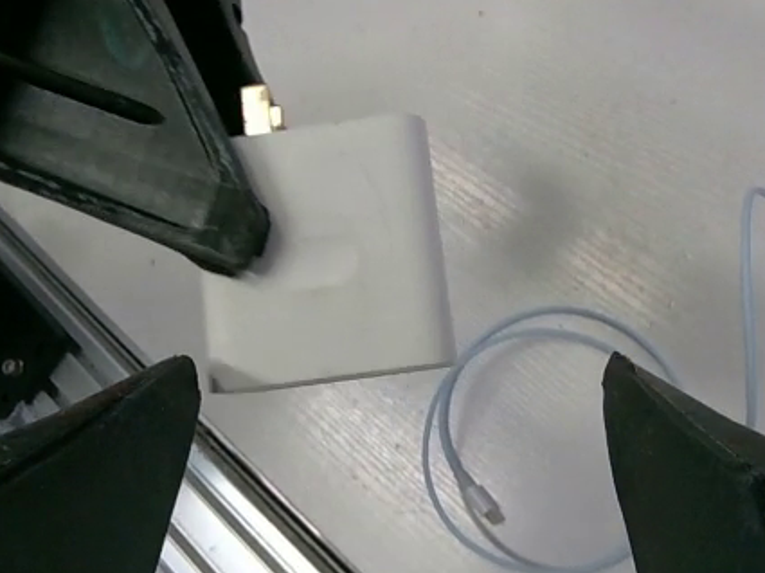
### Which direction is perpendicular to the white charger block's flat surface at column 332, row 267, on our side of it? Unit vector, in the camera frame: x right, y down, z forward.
[-0.13, -0.13, -0.98]

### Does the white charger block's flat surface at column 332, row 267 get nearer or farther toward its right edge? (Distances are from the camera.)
nearer

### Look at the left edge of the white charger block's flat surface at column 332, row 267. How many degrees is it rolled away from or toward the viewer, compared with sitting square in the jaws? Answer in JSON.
{"direction": "away", "degrees": 4}

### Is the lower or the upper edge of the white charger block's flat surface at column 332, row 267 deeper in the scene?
upper

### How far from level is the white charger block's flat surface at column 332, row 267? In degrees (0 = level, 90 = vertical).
18 deg

